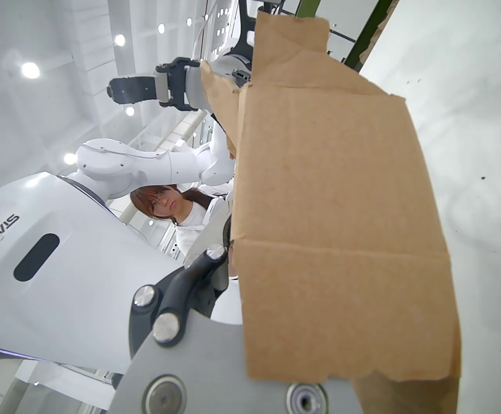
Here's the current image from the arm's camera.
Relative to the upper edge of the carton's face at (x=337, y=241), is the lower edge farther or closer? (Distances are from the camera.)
Closer.

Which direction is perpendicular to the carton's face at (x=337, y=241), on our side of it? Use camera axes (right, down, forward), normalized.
(0.02, -0.37, -0.93)

